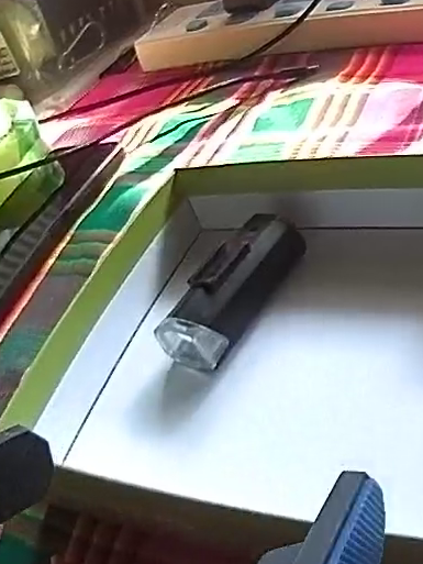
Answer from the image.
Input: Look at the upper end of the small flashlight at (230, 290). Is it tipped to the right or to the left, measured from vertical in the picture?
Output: right
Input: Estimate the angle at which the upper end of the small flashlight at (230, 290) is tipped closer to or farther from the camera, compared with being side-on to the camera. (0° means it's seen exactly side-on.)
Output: farther by 25 degrees
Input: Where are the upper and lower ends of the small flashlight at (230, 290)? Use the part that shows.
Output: (286, 219) and (176, 363)
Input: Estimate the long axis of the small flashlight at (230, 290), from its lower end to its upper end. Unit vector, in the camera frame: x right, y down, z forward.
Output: [0.58, -0.70, 0.41]
